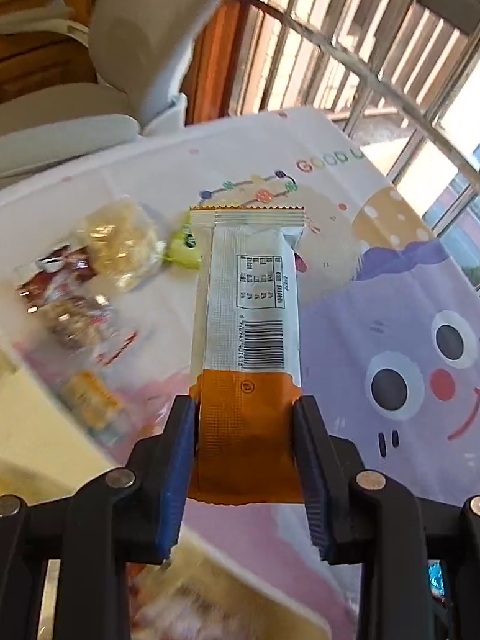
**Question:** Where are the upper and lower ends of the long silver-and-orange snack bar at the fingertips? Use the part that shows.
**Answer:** (251,201) and (245,506)

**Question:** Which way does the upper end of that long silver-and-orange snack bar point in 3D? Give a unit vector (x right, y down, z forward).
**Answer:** [0.03, -0.86, 0.51]

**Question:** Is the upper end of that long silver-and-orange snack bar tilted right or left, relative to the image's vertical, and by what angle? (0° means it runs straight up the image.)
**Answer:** Right by 1 deg.

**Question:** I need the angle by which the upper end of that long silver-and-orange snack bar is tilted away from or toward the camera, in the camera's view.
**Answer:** Away by 30 deg.

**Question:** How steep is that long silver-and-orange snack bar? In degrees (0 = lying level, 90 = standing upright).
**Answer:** 6 deg.

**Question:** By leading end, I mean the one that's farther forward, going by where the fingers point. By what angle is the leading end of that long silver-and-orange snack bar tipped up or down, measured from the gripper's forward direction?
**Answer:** Up by 43 deg.

